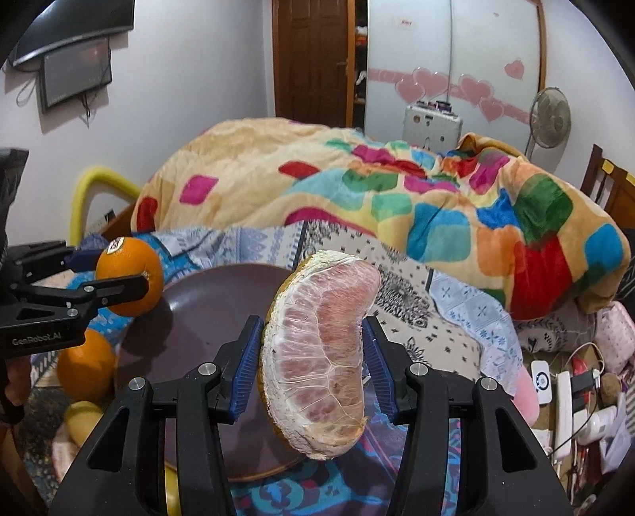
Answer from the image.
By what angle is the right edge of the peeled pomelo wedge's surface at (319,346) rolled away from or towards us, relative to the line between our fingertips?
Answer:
Away by 16°.
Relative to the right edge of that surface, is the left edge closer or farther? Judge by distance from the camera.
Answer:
Closer.
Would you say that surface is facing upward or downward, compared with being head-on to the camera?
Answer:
Up.
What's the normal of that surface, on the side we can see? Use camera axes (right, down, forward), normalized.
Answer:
(0.30, -0.57, -0.76)
